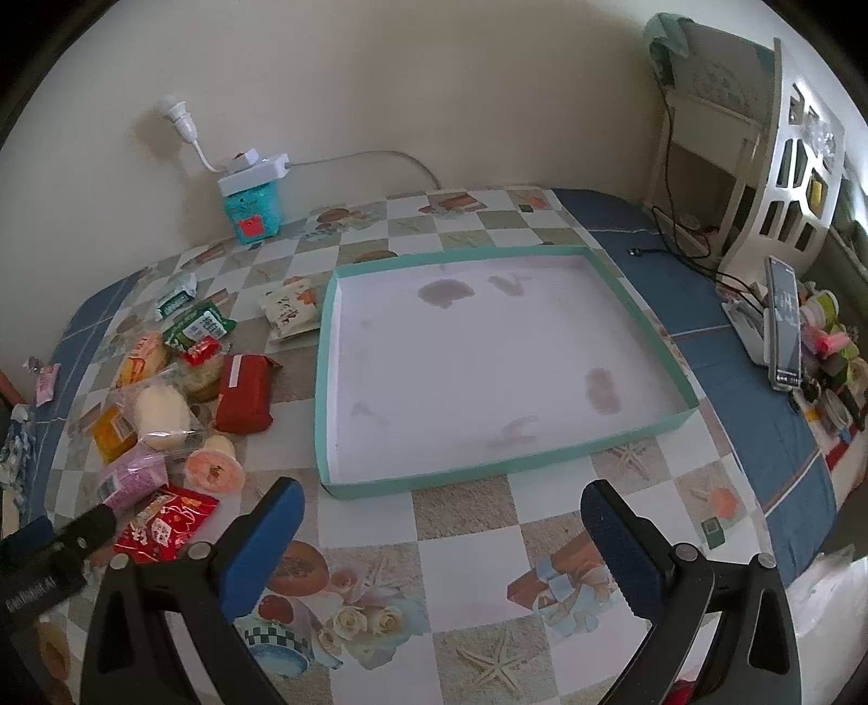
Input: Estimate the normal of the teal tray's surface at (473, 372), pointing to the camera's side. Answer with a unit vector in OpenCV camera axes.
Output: (-0.04, -0.66, -0.75)
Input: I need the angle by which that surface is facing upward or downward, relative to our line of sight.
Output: 38° up.
